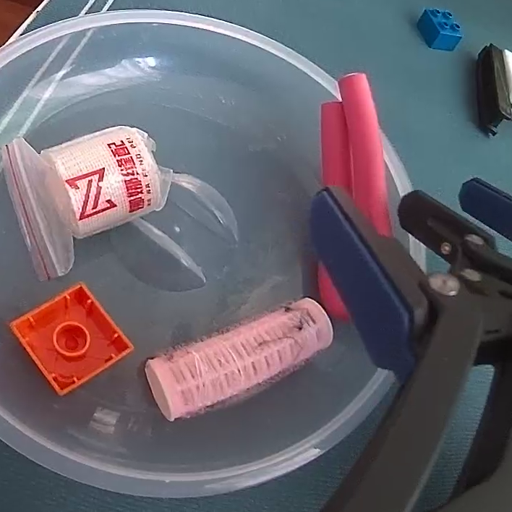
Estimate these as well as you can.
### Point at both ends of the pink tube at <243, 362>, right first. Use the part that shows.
<329, 319> and <153, 395>

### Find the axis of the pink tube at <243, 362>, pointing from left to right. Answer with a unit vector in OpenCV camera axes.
[0.84, -0.32, 0.43]

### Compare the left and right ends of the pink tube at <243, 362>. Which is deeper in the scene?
the right end

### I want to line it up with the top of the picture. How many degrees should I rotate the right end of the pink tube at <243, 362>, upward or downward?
turn it downward by 23°

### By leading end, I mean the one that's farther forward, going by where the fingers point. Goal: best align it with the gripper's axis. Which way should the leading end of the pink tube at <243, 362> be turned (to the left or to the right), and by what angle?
turn it to the left by 71°

